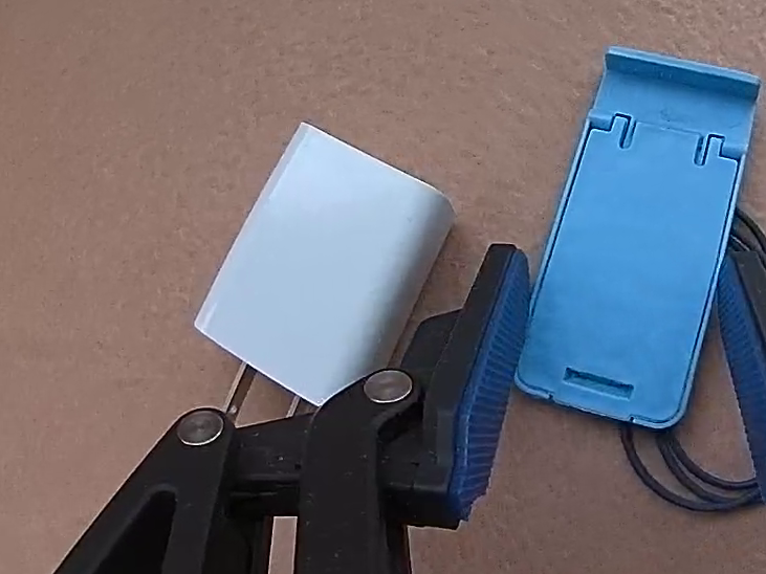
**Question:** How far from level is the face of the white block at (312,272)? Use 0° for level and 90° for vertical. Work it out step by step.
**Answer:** Normal (right, down, forward): [-0.22, -0.16, -0.96]
Up: [-0.22, -0.12, -0.97]
Result: 3 degrees

